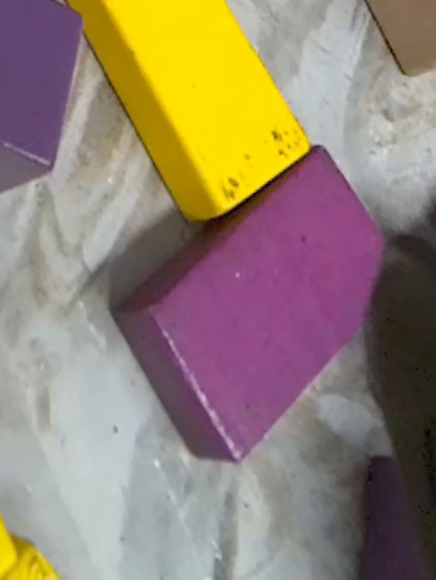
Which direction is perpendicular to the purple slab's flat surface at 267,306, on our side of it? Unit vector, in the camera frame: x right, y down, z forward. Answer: (0.52, -0.13, -0.84)
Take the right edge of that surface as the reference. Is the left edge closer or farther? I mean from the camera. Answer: Closer
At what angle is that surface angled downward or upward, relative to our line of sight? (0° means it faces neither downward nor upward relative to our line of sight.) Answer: 9 degrees up
